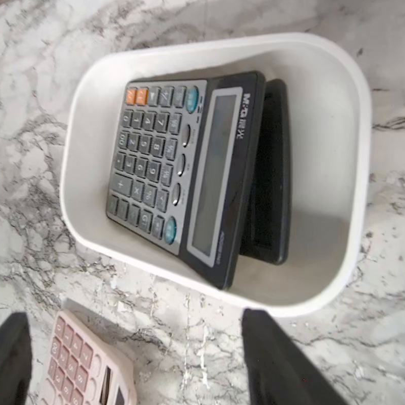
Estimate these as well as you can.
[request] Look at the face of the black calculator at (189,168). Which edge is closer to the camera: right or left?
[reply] The right edge.
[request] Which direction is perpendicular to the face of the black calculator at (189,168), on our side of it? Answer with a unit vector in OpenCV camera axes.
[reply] [-0.68, -0.03, -0.73]
